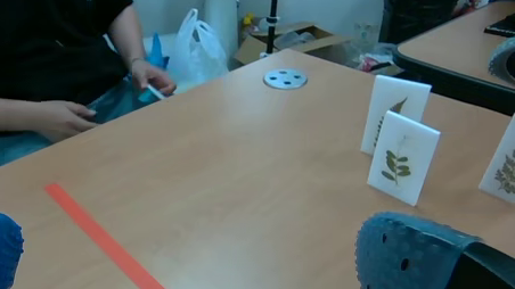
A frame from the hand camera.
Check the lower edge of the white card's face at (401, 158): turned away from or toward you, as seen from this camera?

Away.

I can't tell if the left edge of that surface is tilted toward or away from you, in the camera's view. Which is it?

Away.

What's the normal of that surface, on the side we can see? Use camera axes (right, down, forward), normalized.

x=-0.65, y=0.32, z=-0.69

